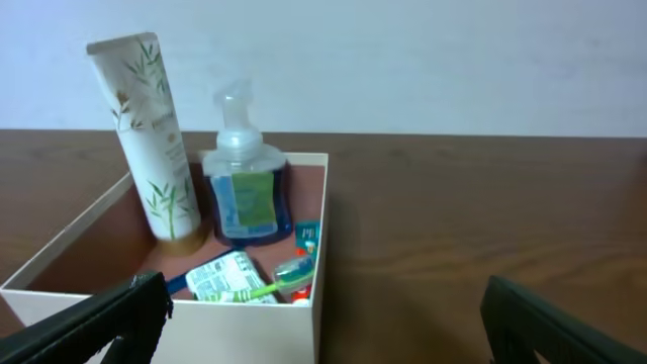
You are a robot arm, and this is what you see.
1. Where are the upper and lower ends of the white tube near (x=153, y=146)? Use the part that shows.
(x=123, y=35) and (x=179, y=244)
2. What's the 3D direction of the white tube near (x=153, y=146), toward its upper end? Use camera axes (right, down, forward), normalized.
(-0.04, -0.90, -0.42)
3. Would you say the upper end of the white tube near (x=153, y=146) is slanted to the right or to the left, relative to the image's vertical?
To the left.
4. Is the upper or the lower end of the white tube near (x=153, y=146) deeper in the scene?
The lower end.
